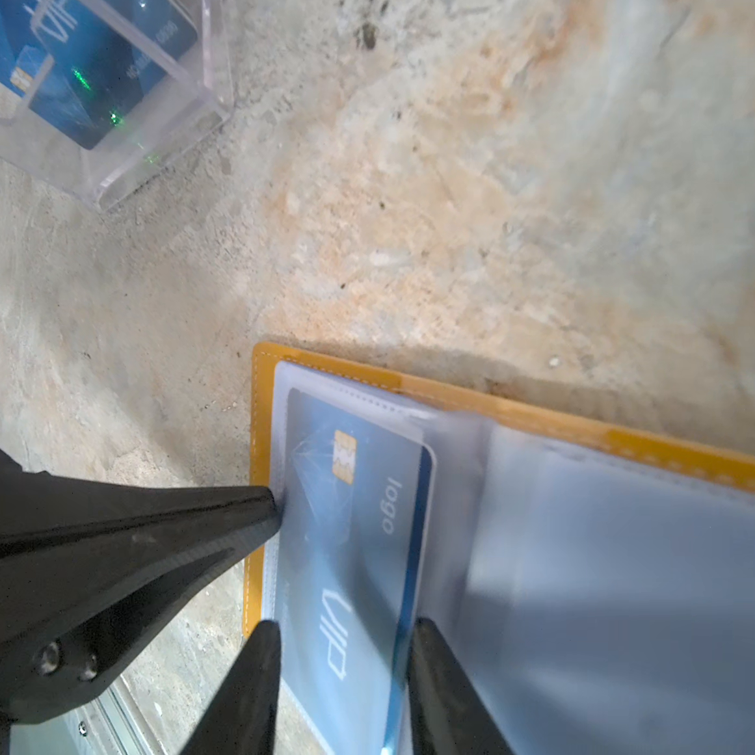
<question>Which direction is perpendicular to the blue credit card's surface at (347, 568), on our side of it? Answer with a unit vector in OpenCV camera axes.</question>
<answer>x=-0.64, y=0.03, z=-0.77</answer>
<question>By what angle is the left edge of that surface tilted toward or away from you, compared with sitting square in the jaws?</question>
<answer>away by 46 degrees</answer>
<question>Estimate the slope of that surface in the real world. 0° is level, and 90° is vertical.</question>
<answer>6 degrees</answer>
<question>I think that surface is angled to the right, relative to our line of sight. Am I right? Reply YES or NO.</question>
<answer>NO</answer>
